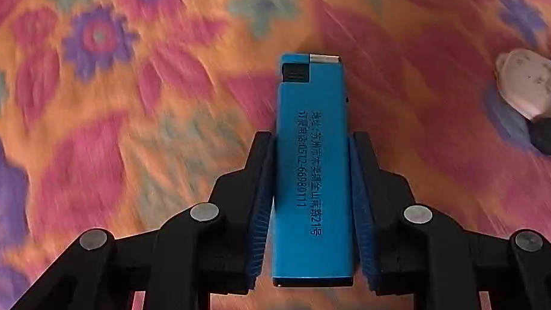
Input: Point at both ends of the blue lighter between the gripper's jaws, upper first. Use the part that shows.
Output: column 314, row 53 and column 312, row 287
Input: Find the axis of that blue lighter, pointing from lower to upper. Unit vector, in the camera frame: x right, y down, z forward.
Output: (0.06, -0.92, 0.38)
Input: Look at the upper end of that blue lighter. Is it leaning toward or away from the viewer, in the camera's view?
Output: away from the viewer
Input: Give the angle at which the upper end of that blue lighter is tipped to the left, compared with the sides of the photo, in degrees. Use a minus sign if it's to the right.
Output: -1
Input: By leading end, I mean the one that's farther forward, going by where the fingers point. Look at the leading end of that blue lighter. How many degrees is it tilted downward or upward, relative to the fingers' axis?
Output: 36° upward
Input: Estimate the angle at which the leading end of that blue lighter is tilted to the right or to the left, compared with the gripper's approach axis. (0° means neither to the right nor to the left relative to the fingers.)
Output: 1° to the right
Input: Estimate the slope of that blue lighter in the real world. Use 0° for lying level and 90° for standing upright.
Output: 3°
